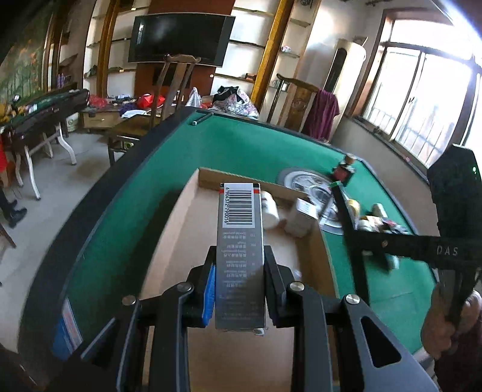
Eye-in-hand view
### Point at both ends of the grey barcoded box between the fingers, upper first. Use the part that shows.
column 242, row 182 and column 238, row 330

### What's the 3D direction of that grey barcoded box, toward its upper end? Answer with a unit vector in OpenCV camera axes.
(0.03, -0.92, 0.40)

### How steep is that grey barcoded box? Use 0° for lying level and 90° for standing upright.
26°

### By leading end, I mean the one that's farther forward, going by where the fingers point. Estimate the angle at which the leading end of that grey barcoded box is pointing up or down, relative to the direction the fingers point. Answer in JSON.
{"direction": "up", "degrees": 53}

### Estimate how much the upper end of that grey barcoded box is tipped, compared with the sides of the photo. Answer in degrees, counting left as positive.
-2

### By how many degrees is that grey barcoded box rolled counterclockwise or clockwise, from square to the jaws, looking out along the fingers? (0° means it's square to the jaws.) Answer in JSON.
{"direction": "clockwise", "degrees": 2}

